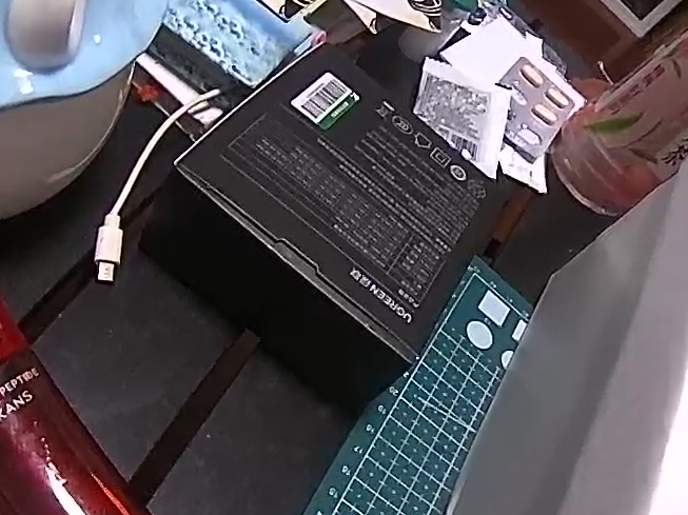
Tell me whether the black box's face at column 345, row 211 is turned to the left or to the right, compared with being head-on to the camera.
Right
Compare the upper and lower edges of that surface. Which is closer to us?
Lower
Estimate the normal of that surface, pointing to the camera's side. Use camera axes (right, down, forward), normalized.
(0.44, -0.53, -0.72)
